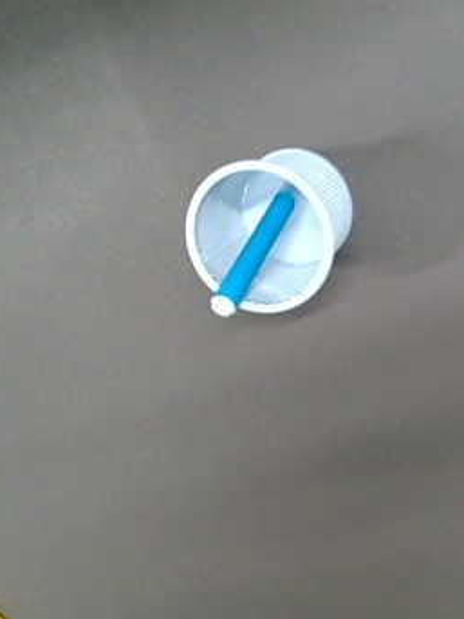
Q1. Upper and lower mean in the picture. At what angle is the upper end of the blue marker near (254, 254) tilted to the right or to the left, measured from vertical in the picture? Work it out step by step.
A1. Ends: upper (290, 193); lower (218, 314)
Result: 31 degrees right

